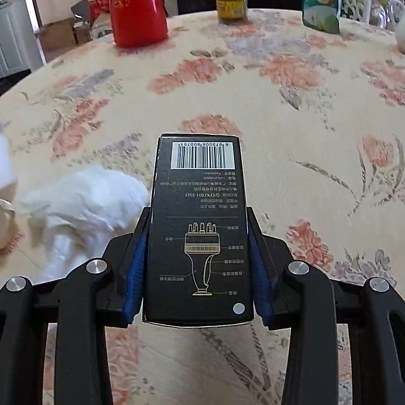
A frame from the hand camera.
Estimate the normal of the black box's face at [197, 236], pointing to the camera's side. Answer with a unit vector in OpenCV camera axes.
x=-0.03, y=-0.47, z=-0.88
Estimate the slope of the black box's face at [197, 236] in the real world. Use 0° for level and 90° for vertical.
11°
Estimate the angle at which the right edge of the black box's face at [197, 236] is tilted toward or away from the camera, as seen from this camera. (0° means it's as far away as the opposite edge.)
toward by 3°
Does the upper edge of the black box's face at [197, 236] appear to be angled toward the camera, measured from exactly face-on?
no
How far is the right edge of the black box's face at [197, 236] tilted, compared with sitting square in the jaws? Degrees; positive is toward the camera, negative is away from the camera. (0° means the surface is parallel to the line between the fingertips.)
3
